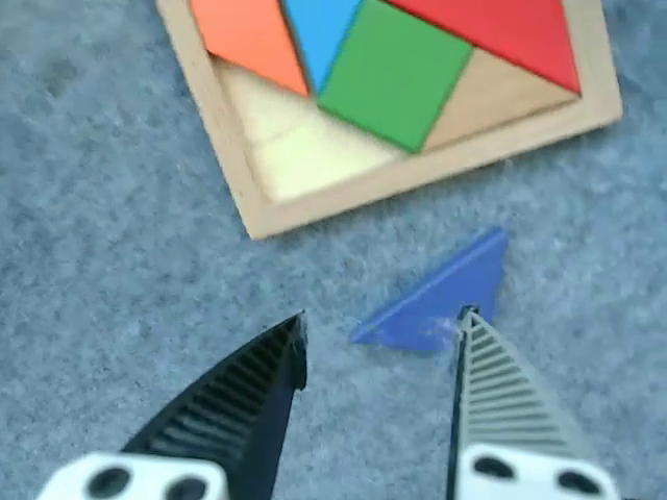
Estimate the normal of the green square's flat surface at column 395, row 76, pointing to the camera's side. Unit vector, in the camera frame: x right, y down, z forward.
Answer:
x=-0.11, y=0.26, z=-0.96
